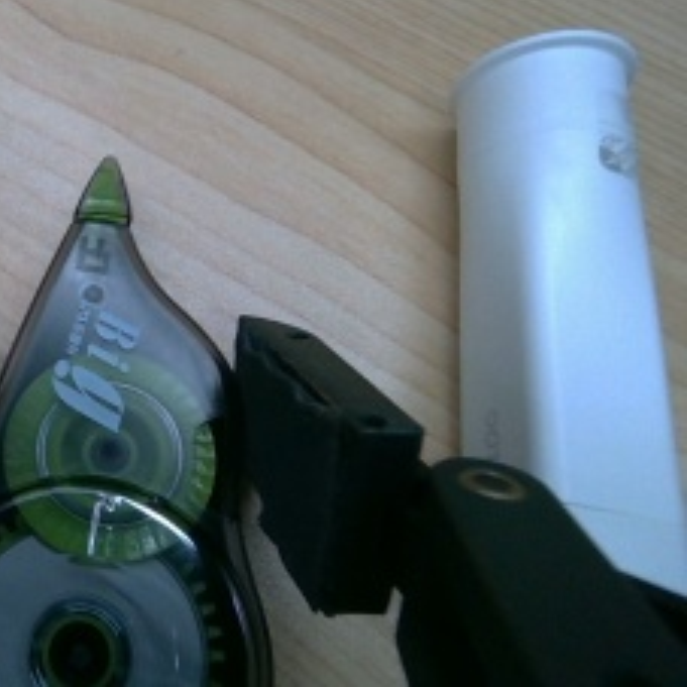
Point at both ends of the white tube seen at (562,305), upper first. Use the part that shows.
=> (520,41) and (608,584)
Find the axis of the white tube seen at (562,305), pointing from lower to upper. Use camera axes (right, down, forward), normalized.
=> (-0.03, -0.95, 0.31)
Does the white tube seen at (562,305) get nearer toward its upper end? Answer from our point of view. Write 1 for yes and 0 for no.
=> 0
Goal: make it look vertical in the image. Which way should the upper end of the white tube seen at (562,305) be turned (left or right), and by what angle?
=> Turn it right by 9 degrees.
